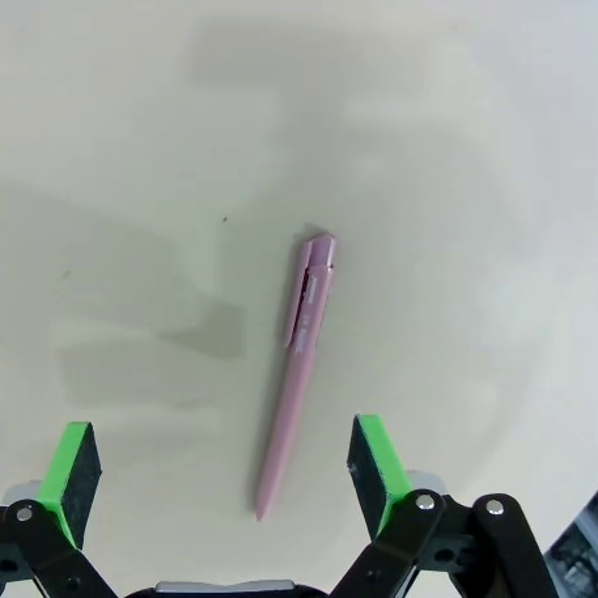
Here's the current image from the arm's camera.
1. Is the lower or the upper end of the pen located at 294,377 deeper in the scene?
The lower end.
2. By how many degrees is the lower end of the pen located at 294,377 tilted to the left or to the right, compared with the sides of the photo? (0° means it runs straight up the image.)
To the left by 12 degrees.
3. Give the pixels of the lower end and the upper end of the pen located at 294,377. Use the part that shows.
261,520 and 321,233
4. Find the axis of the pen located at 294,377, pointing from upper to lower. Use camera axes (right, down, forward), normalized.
(-0.16, 0.92, 0.35)
